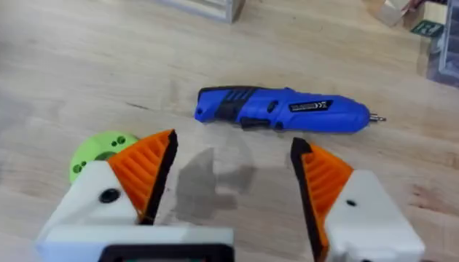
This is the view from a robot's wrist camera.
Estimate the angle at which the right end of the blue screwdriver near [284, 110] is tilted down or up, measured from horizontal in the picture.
Down by 5 deg

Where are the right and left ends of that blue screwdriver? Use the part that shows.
[385, 119] and [195, 101]

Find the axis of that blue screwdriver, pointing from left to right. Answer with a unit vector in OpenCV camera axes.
[0.99, 0.10, -0.07]

